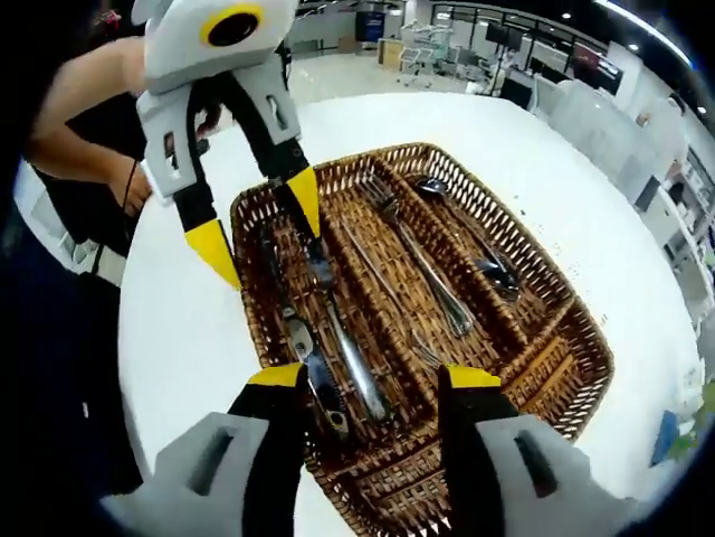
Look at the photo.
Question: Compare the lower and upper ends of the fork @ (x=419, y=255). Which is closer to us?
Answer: The lower end

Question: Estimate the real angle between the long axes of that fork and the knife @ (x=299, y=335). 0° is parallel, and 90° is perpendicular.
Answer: 5 degrees

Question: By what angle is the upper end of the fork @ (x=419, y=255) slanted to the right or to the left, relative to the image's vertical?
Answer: To the left by 32 degrees

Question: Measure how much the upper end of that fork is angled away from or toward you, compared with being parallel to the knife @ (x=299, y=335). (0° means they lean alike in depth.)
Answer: Toward me by 2 degrees

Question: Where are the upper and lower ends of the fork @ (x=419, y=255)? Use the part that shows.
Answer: (x=367, y=178) and (x=466, y=334)

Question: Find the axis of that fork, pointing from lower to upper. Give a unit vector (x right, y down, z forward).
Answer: (-0.40, -0.81, 0.42)

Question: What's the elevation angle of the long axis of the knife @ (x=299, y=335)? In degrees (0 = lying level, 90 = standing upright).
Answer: 0 degrees

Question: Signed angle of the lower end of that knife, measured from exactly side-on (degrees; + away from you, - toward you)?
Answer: -25

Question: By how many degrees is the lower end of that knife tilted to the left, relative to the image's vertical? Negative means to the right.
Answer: -23

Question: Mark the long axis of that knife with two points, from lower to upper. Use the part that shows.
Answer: (x=350, y=435) and (x=261, y=227)

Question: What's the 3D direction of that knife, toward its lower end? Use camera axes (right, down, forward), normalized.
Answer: (0.45, 0.76, -0.46)

